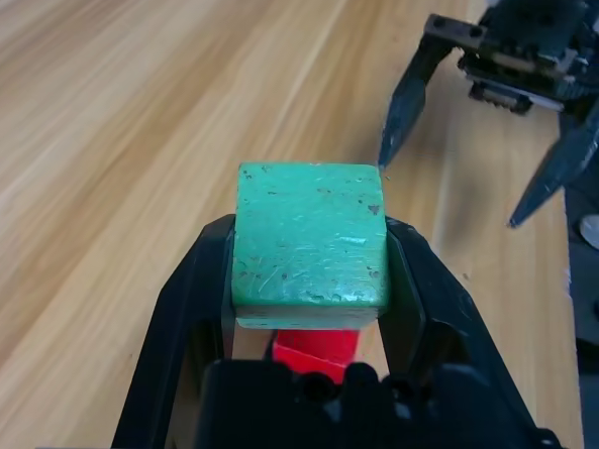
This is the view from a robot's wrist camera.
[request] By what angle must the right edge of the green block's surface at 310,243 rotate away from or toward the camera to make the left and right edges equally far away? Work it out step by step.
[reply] Normal (right, down, forward): (0.06, -0.43, -0.90)
Result: turn it toward the camera by 6°
